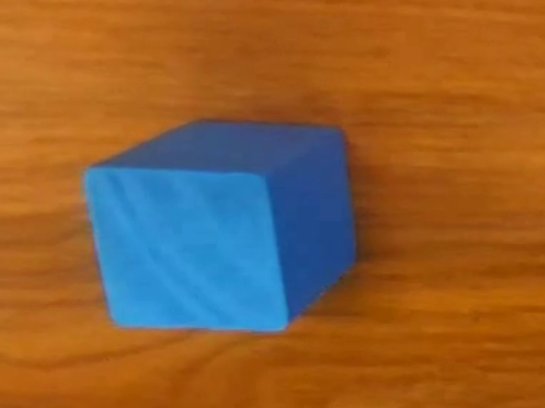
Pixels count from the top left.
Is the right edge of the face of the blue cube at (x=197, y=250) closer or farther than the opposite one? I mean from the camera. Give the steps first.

Normal (right, down, forward): x=-0.41, y=0.34, z=-0.85
Result: closer

